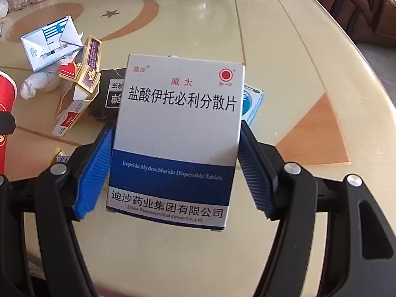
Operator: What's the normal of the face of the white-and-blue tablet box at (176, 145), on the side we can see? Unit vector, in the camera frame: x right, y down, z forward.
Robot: x=-0.01, y=0.06, z=-1.00
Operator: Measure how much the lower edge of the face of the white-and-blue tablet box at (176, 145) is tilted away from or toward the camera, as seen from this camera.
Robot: 2 deg away from the camera
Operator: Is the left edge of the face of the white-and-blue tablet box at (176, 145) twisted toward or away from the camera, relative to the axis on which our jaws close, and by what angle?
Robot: 6 deg away from the camera
